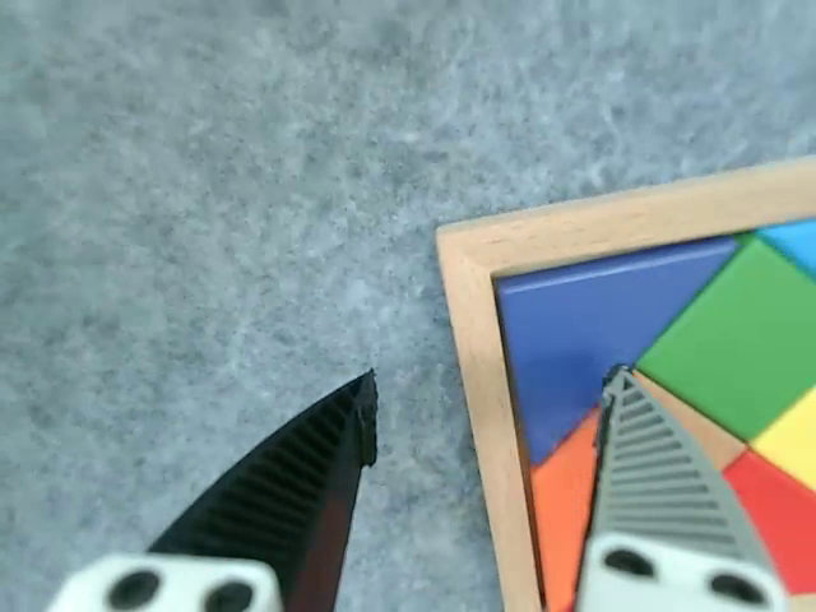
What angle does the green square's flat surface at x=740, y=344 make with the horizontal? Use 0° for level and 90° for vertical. 1 deg
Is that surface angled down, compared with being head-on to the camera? Yes
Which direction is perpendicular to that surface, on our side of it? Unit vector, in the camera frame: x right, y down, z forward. x=-0.07, y=0.39, z=-0.92
